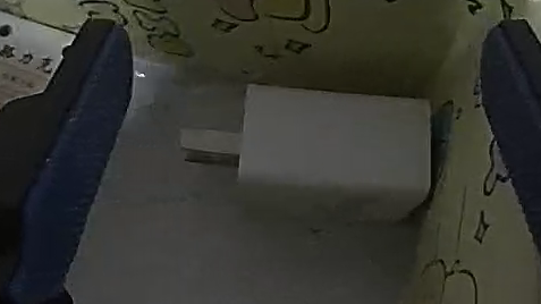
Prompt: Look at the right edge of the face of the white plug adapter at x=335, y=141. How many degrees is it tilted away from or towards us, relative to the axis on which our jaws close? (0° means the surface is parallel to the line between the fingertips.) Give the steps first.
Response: Normal (right, down, forward): [-0.01, -0.17, -0.99]
Line between the fingertips: [1.00, 0.01, -0.04]
Result: away from us by 2 degrees

